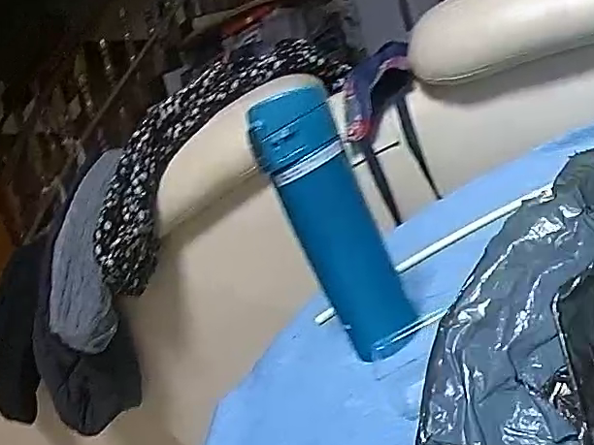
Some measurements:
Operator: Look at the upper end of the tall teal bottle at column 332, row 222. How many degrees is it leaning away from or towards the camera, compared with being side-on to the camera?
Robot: Towards by 15 degrees.
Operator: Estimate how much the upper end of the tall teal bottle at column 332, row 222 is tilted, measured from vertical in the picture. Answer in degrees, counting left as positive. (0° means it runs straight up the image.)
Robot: 23
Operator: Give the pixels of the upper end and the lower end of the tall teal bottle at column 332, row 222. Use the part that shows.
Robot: column 282, row 89 and column 393, row 351
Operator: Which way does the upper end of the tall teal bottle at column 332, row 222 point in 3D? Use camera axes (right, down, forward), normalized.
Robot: [-0.46, -0.86, -0.22]
